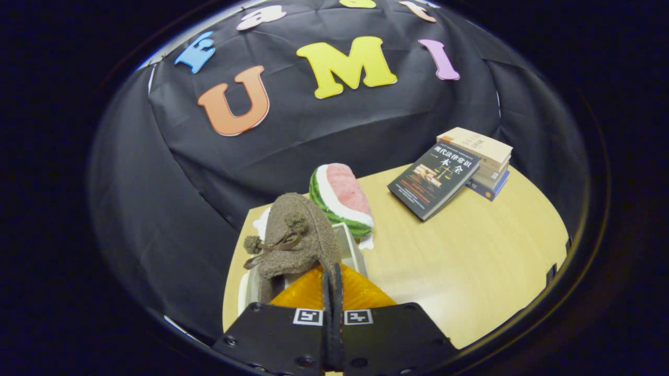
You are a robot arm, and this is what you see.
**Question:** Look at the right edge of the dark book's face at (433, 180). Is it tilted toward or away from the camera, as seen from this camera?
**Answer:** toward the camera

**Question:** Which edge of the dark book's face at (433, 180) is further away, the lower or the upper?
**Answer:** the upper edge

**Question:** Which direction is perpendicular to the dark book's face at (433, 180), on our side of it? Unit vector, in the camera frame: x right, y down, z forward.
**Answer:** [-0.61, -0.50, -0.62]

